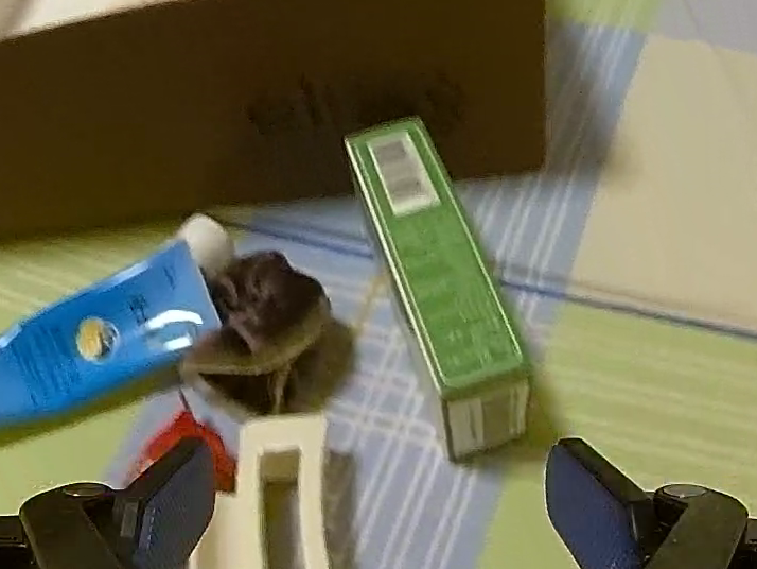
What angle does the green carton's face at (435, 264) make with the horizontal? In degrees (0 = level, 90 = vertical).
1 deg
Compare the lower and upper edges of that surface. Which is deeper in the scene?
Upper
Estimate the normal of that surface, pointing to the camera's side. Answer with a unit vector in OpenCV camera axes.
[-0.16, -0.55, -0.82]
